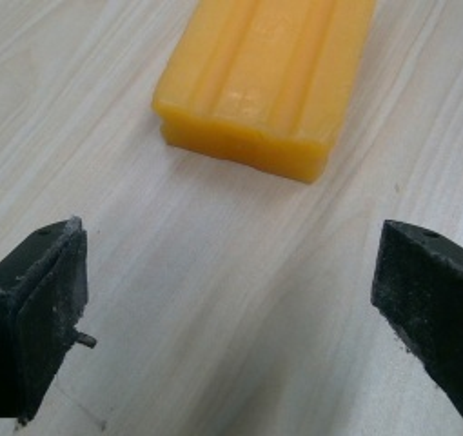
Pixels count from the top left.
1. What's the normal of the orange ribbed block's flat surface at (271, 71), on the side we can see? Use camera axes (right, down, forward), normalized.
(0.00, -0.34, -0.94)
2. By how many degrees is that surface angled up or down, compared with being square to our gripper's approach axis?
38° up
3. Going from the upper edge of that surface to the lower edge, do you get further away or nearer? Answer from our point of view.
Nearer
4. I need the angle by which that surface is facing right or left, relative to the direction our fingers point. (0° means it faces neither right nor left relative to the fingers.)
6° left
